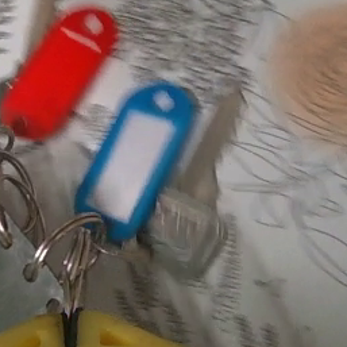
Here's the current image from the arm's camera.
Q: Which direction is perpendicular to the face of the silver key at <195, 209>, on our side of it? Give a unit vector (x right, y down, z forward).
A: [-0.14, -0.24, -0.96]
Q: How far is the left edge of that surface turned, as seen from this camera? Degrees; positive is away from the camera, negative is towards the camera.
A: 6
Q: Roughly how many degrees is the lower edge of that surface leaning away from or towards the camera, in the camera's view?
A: 10 degrees towards
